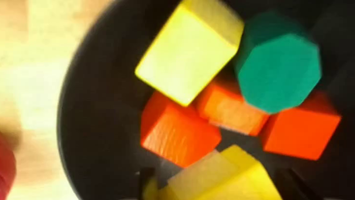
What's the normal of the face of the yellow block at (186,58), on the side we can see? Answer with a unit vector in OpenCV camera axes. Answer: [0.04, 0.52, -0.85]
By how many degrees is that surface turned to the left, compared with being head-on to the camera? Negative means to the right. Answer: -4
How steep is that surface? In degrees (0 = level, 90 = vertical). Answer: 3°
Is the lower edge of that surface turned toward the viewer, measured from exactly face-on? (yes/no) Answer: No
